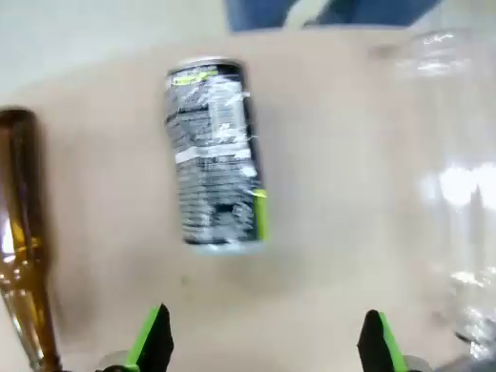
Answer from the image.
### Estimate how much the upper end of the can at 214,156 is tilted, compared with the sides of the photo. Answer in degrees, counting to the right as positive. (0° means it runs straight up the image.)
-7

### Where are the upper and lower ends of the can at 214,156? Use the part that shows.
202,58 and 227,254

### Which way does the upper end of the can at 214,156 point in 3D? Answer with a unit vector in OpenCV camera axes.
(-0.12, -0.99, 0.01)

